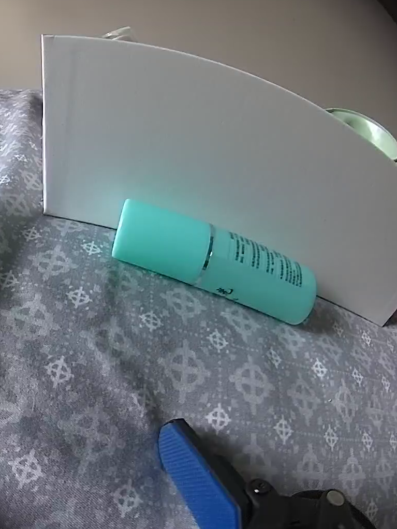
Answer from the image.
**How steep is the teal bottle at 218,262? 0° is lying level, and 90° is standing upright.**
1°

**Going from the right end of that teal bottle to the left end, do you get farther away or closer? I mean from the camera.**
closer

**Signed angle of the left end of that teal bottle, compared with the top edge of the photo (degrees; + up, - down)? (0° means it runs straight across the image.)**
23

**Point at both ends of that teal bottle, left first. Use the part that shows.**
117,226 and 312,307

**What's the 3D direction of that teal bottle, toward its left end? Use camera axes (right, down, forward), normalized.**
[-0.93, -0.32, -0.20]

